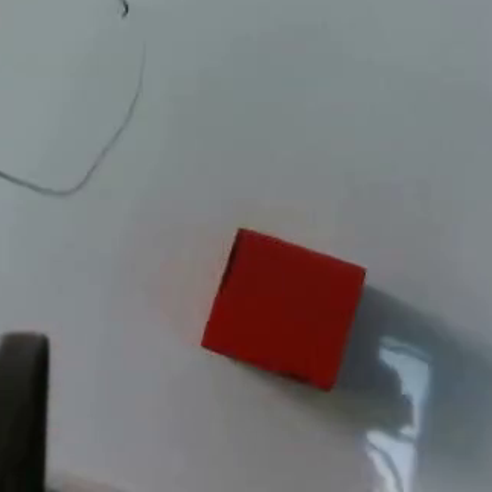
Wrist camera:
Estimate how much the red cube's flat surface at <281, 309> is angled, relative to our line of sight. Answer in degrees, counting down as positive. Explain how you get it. Normal (right, down, forward): [-0.03, -0.11, -0.99]
Result: -3
